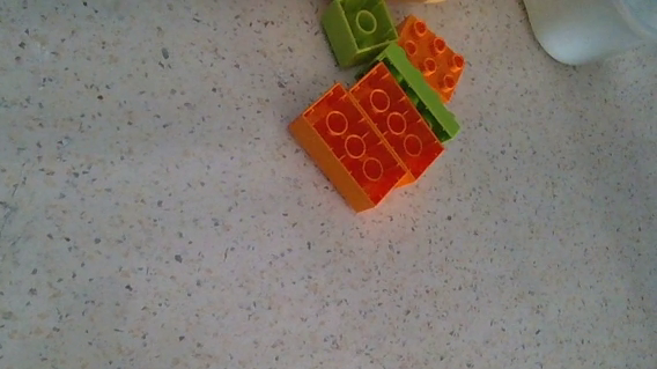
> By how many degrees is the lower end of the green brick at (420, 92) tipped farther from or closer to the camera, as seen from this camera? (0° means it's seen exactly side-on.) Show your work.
Ends: lower (453, 137); upper (386, 47)
Axis, upper to lower (right, down, forward): x=0.65, y=0.75, z=0.16
Result: farther from the camera by 8°
